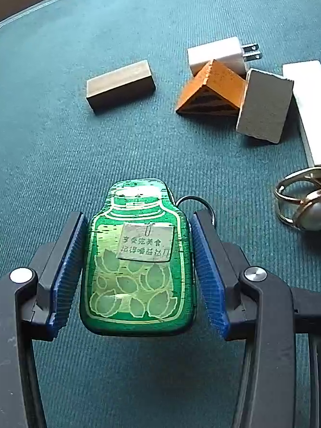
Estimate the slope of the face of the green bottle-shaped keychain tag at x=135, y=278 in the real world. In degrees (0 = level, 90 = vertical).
17°

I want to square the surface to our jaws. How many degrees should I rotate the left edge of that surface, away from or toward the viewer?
turn it toward the viewer by 4°

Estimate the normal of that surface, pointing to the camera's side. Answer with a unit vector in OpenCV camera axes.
x=0.00, y=-0.33, z=-0.94

